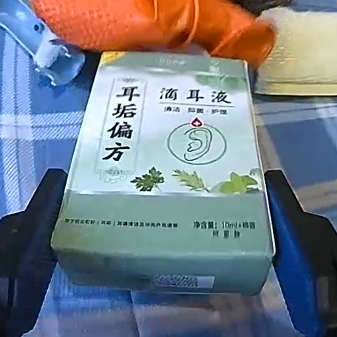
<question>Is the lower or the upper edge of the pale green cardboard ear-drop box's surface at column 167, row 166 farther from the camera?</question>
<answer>upper</answer>
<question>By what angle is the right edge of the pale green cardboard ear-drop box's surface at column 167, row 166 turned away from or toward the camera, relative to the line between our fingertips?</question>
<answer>toward by 2 degrees</answer>
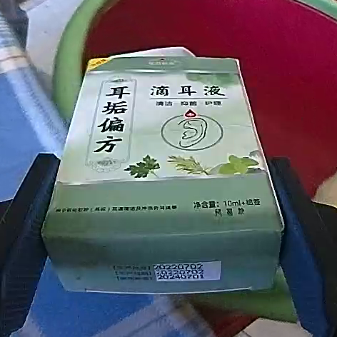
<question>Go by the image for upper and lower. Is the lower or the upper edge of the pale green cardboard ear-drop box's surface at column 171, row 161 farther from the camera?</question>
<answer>upper</answer>
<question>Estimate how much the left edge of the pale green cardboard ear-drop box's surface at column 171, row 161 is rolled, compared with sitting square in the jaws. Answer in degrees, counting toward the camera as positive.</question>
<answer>-3</answer>
